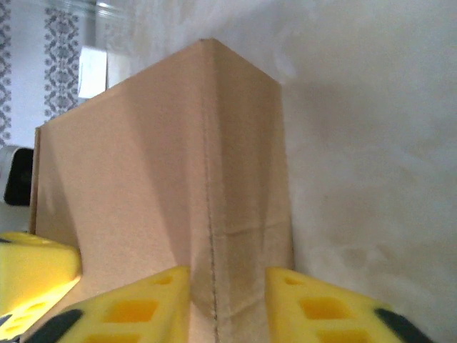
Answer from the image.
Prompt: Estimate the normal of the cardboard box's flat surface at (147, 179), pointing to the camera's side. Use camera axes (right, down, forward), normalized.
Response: x=-0.61, y=-0.05, z=-0.79

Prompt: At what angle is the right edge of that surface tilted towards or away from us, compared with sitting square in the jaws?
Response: 38 degrees towards

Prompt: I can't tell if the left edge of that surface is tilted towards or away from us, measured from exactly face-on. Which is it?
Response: away

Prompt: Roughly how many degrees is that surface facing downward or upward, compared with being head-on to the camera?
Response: 2 degrees up

